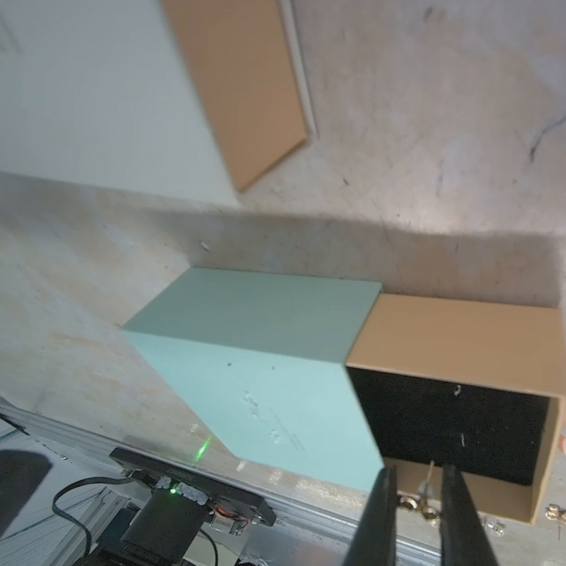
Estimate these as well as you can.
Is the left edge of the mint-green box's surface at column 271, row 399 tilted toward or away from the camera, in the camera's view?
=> Away
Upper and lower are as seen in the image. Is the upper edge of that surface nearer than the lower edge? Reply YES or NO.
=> YES
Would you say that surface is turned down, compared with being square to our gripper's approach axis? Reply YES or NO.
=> YES
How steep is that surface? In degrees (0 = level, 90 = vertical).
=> 4 deg
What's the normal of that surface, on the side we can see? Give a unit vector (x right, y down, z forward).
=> (-0.51, 0.60, -0.61)
